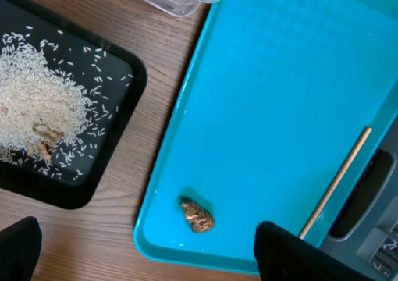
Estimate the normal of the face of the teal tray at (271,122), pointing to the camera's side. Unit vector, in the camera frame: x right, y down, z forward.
[0.32, 0.31, -0.89]
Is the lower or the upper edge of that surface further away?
the lower edge
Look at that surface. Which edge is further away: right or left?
the right edge
